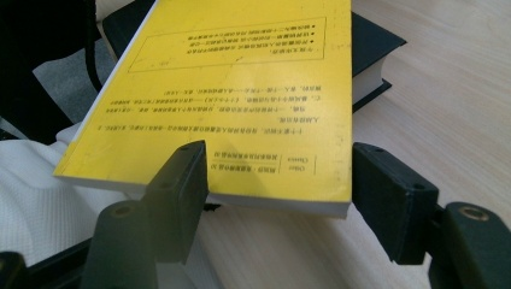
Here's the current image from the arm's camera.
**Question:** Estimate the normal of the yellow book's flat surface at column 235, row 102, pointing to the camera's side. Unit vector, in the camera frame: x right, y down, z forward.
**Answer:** x=-0.23, y=-0.47, z=-0.85

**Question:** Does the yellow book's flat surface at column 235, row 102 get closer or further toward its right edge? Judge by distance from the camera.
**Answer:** closer

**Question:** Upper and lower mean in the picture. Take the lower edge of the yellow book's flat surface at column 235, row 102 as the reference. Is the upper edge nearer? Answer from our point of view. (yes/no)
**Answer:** no

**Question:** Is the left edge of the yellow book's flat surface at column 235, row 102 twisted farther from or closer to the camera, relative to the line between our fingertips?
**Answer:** farther from the camera

